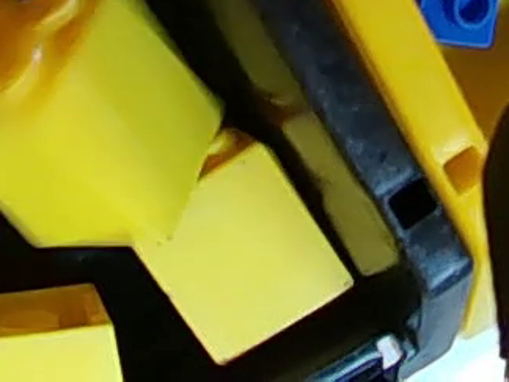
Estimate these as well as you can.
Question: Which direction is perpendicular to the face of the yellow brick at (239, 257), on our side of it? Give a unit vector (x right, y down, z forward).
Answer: (0.17, 0.26, -0.95)

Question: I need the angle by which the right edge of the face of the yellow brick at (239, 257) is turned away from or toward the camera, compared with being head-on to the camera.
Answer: away from the camera by 9°

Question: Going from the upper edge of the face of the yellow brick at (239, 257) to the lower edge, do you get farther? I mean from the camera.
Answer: yes

